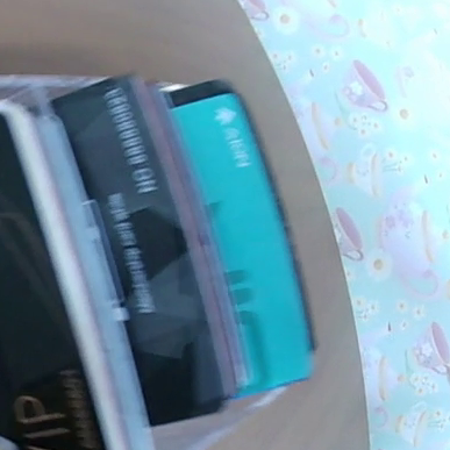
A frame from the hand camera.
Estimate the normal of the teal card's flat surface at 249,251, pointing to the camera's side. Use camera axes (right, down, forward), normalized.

x=0.26, y=-0.10, z=-0.96

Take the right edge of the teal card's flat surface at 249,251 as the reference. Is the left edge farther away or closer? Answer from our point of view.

closer

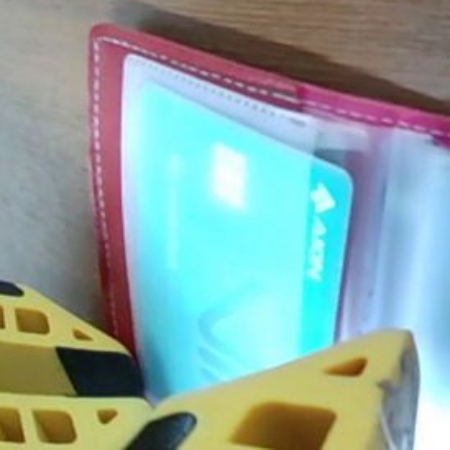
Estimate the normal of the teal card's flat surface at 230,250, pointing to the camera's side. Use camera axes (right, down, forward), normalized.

x=-0.64, y=0.29, z=-0.71

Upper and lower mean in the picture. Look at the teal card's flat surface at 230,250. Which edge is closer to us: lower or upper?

the upper edge

